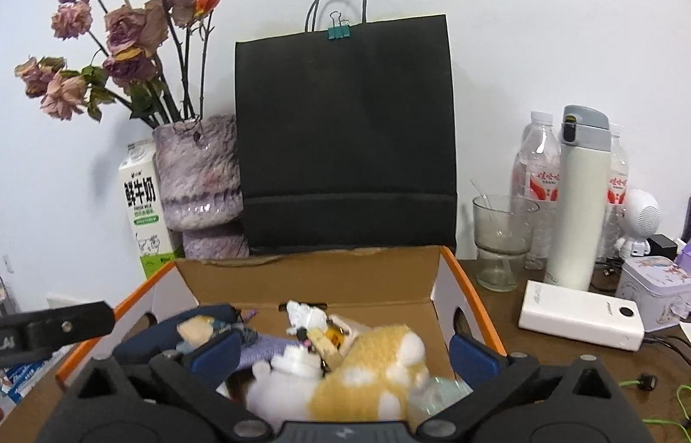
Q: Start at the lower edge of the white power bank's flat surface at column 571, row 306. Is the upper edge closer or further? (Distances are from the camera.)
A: Further
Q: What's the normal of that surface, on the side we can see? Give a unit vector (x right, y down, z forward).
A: [-0.12, -0.92, -0.37]
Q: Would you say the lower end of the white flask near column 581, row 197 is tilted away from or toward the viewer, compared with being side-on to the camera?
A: Away
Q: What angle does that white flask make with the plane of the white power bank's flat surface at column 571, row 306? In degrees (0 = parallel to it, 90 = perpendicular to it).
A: 87°
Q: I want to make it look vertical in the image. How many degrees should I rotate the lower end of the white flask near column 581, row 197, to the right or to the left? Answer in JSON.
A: {"turn": "right", "degrees": 7}
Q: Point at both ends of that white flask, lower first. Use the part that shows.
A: column 564, row 287 and column 586, row 106
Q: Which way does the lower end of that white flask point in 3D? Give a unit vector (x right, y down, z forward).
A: [0.09, 0.94, 0.32]
